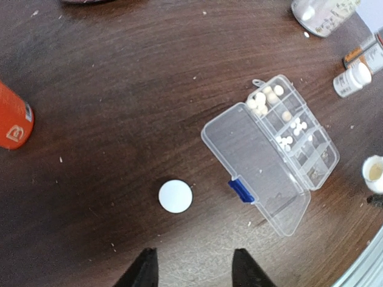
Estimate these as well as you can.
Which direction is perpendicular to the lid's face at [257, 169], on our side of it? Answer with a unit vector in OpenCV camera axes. [0.16, -0.23, -0.96]
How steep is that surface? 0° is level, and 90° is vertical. 1°
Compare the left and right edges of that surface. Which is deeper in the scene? The right edge
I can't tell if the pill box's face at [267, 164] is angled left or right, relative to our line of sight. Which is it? Right
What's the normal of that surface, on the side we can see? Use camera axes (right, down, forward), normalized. [0.12, -0.20, -0.97]
